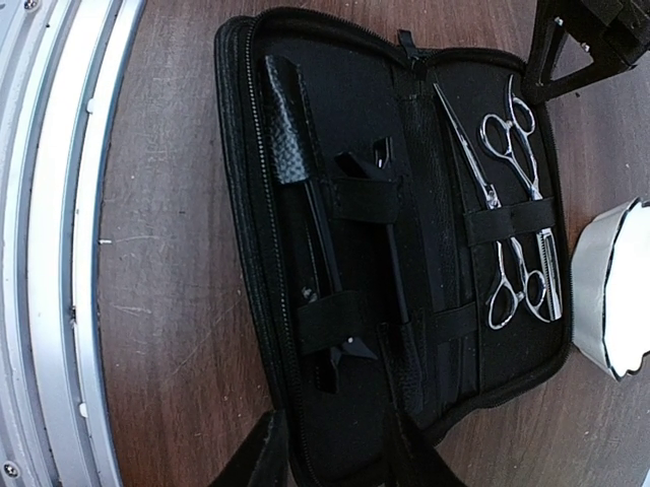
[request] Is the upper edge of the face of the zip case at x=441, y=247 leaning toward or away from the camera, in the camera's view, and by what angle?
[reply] 1 degree toward the camera
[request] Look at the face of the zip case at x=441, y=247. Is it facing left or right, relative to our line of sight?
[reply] Right
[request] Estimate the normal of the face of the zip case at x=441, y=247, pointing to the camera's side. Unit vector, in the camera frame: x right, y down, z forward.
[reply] x=0.27, y=0.00, z=-0.96
